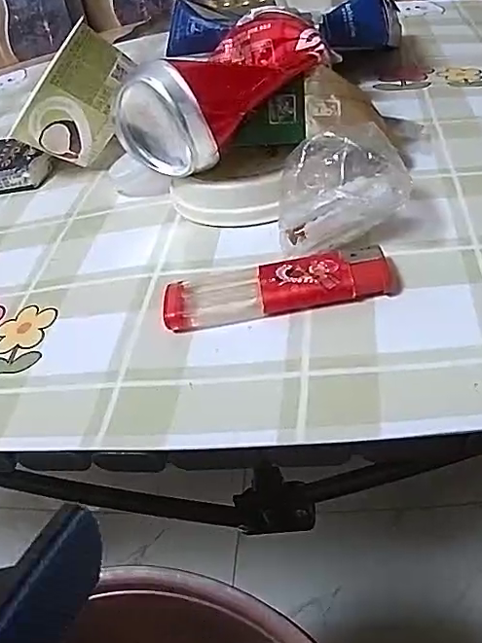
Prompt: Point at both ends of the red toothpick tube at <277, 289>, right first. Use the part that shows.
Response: <393, 268> and <161, 312>

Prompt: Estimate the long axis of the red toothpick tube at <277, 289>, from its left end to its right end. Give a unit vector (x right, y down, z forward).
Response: (0.97, -0.18, -0.18)

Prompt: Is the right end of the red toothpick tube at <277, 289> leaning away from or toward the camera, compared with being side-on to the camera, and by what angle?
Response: Toward the camera by 6 deg.

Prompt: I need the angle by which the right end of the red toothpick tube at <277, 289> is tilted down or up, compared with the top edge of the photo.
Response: Up by 11 deg.

